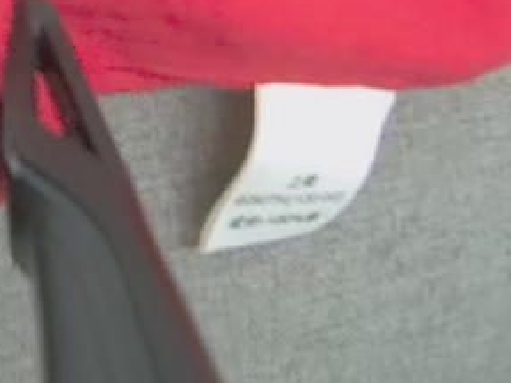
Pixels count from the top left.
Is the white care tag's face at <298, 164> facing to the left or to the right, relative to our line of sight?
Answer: Right
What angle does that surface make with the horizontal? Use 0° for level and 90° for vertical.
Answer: 28°
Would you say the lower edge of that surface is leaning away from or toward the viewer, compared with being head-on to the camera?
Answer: Away
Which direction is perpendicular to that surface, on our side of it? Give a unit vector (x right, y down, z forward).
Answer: (0.52, 0.56, -0.65)
